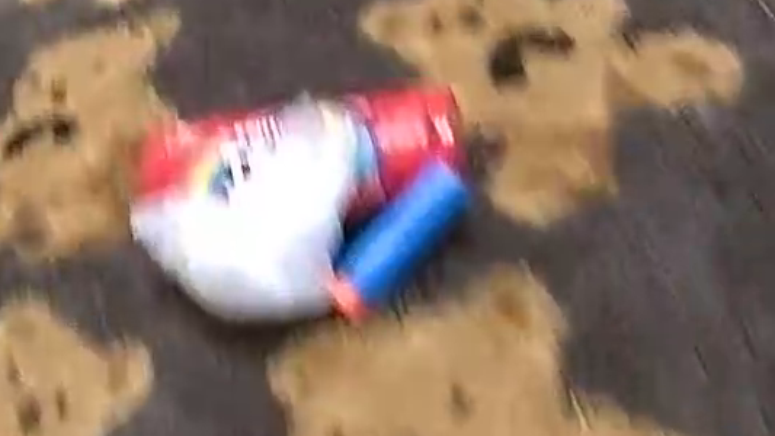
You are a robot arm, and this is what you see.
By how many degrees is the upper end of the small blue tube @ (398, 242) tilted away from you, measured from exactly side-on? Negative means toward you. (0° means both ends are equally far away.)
5
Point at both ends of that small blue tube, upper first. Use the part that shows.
(458, 173) and (338, 309)
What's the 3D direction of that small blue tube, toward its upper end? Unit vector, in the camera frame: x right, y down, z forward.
x=0.66, y=-0.74, z=0.10
